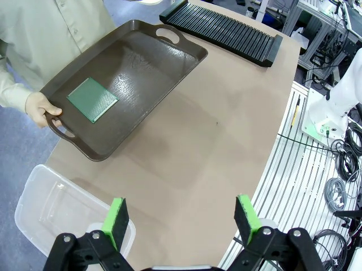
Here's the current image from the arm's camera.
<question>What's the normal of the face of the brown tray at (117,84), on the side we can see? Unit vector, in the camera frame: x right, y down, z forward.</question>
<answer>(0.02, -0.41, -0.91)</answer>
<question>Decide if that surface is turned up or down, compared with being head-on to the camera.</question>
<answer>Up</answer>
